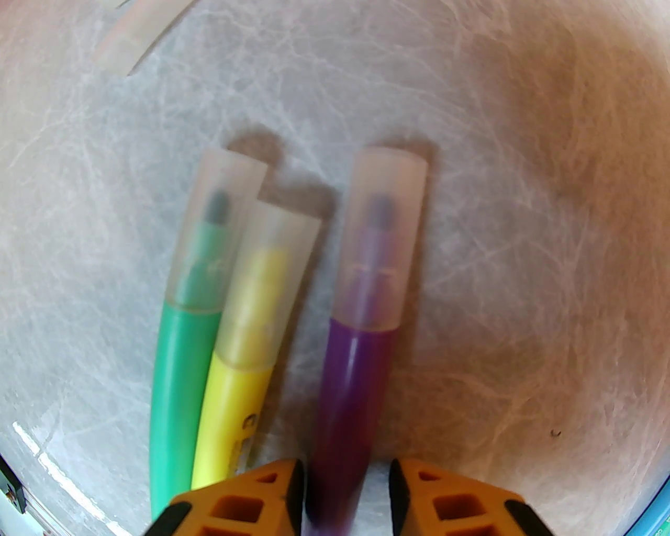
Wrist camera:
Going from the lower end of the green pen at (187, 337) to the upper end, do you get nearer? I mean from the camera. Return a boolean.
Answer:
true
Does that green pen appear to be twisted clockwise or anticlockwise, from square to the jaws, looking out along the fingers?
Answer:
clockwise
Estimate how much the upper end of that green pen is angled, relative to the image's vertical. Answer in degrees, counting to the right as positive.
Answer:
10
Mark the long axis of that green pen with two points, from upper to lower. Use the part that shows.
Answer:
(235, 152) and (170, 521)
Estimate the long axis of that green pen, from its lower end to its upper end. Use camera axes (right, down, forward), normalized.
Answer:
x=0.31, y=-0.94, z=-0.13
